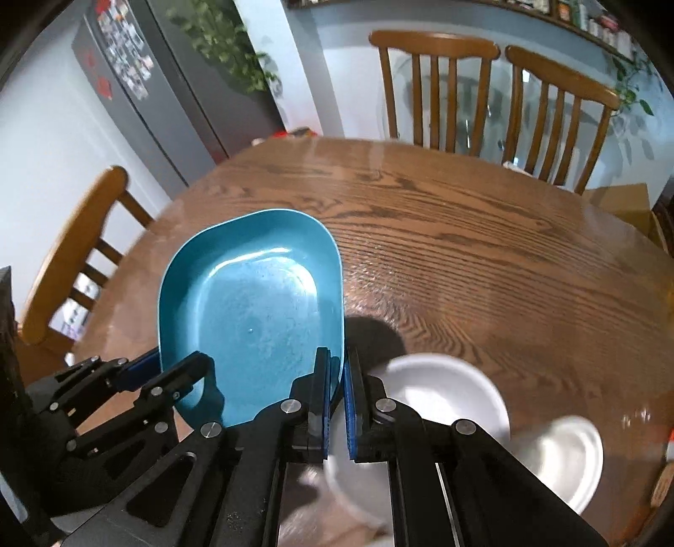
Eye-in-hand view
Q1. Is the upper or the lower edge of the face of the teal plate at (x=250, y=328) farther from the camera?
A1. Upper

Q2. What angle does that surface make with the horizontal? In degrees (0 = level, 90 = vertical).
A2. 7°

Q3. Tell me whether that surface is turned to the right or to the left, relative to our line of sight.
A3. Left

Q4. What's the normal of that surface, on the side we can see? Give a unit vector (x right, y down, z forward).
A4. (-0.14, -0.44, -0.89)

